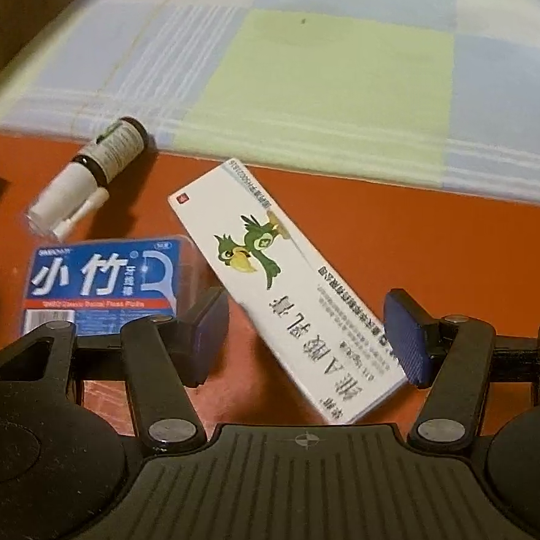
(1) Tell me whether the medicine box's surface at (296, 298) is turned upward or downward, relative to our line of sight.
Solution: Up
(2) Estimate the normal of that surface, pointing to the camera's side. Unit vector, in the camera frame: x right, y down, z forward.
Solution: [-0.16, -0.40, -0.90]
